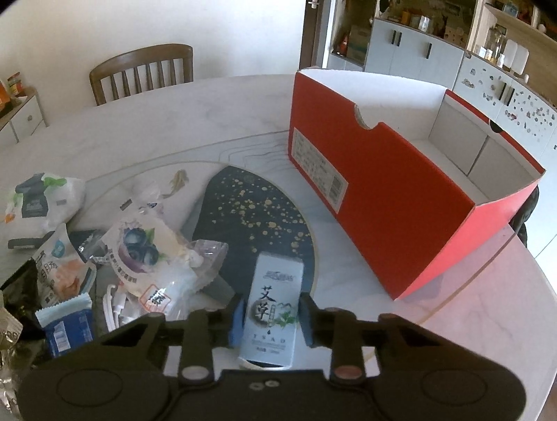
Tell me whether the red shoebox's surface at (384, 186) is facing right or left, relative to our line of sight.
Left
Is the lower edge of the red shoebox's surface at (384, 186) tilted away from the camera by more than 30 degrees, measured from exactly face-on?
No
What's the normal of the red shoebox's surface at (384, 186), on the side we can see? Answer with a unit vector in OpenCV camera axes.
x=-0.91, y=0.23, z=-0.34
